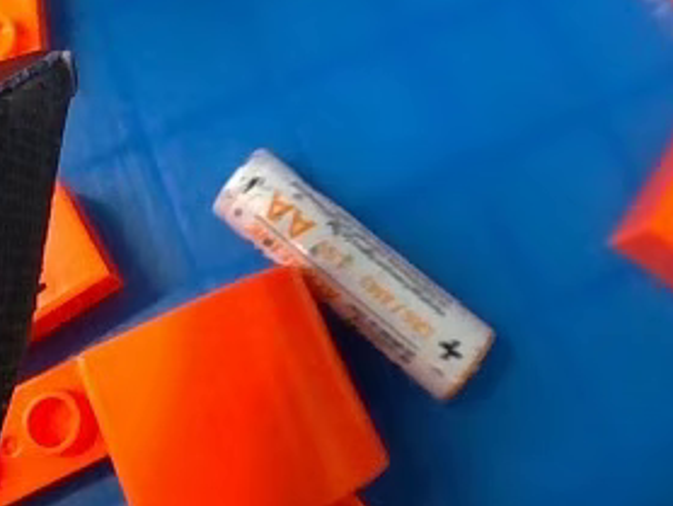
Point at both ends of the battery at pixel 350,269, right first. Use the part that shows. 475,372 and 233,172
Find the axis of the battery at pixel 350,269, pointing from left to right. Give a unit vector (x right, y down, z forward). x=0.78, y=0.63, z=0.03
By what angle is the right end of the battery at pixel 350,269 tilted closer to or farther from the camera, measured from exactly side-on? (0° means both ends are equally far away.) Farther by 3 degrees.
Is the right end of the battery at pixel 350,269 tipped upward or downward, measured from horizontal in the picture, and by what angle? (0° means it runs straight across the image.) Down by 40 degrees.
